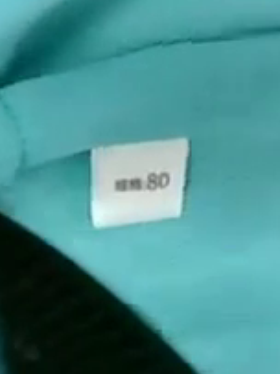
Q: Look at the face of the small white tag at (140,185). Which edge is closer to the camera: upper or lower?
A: upper
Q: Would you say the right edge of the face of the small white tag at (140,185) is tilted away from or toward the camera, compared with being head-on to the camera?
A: away
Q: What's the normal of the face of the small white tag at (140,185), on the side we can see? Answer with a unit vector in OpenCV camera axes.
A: x=0.25, y=0.49, z=-0.84
